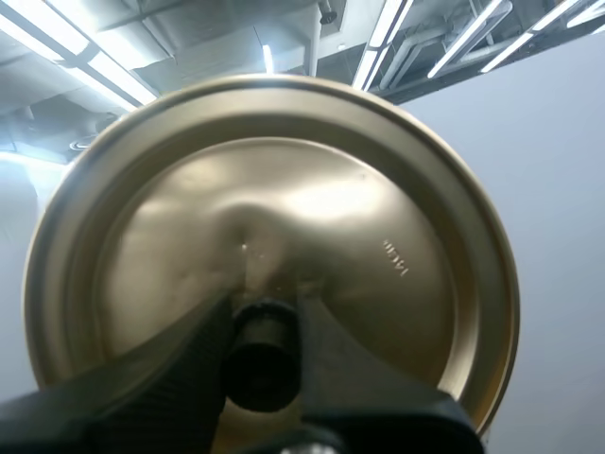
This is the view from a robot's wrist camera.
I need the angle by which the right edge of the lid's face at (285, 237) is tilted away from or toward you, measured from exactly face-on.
5 degrees toward
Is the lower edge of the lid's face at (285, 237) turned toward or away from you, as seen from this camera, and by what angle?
5 degrees away
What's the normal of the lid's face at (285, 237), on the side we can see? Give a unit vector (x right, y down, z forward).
(-0.03, 0.06, -1.00)
